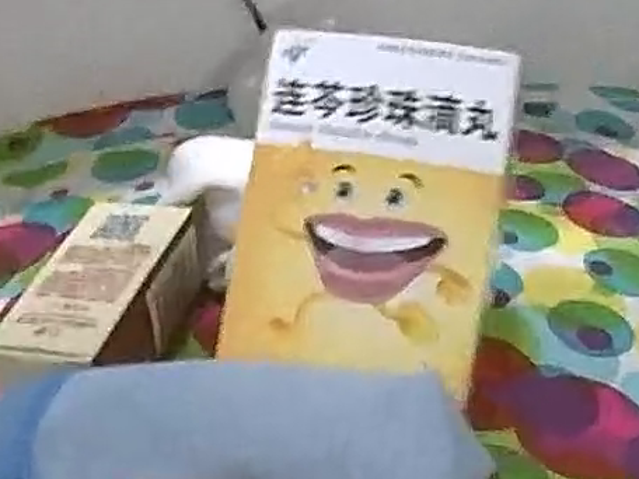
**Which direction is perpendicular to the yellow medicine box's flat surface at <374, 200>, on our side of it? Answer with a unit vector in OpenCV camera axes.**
x=-0.23, y=-0.17, z=-0.96

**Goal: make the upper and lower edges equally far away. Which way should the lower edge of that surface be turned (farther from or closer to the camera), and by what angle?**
turn it 13 degrees farther from the camera

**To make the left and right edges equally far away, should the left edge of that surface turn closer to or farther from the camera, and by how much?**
turn it 10 degrees closer to the camera

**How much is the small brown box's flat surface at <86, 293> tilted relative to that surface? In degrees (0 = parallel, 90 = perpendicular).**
47 degrees

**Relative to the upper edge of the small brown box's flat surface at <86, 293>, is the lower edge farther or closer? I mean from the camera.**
closer

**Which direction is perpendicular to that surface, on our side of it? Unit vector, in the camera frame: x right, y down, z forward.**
x=-0.02, y=-0.83, z=-0.56

